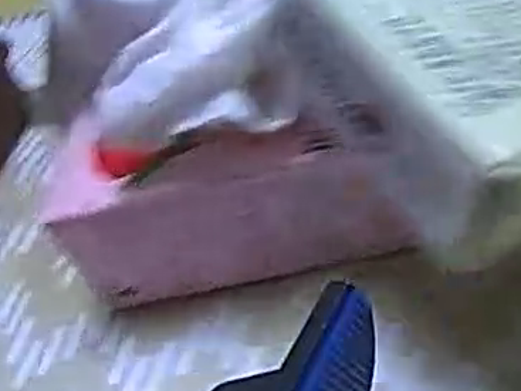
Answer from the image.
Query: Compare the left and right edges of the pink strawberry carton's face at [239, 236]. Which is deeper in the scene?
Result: Left.
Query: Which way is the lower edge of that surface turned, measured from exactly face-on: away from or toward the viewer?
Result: Away.
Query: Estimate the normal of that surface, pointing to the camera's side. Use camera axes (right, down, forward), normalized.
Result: (-0.11, 0.73, -0.67)
